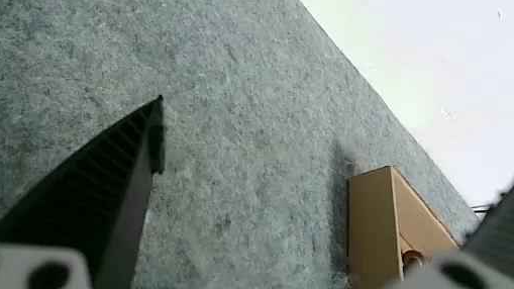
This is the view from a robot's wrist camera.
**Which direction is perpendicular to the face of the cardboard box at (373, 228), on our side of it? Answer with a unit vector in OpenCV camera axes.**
(-0.59, -0.62, -0.52)

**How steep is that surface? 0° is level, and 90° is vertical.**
90 degrees

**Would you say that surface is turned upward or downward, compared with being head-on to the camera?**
upward

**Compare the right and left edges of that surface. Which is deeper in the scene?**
the left edge

